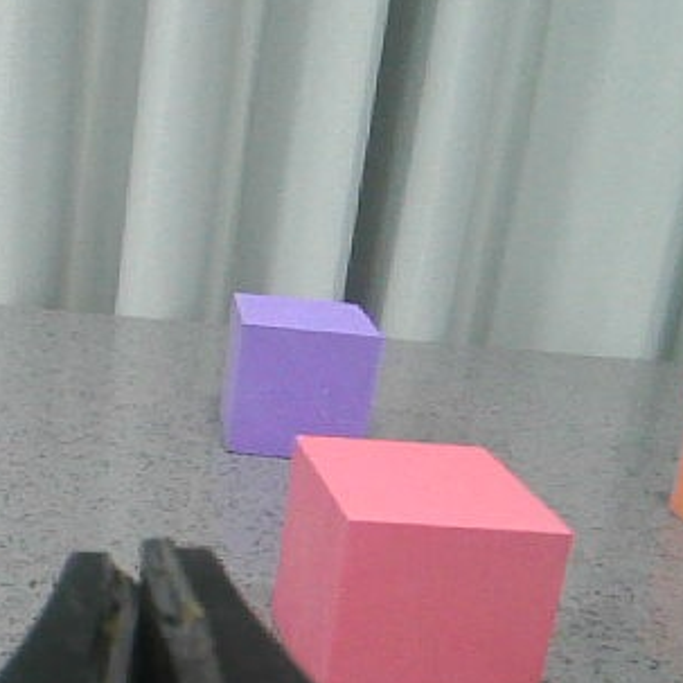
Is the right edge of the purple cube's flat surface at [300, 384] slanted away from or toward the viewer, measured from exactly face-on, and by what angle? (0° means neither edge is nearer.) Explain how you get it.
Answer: Normal (right, down, forward): (0.18, 0.27, -0.94)
Result: 9 deg away
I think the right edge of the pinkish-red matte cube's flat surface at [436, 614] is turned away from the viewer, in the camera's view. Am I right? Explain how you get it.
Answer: Normal (right, down, forward): (0.22, 0.29, -0.93)
Result: yep
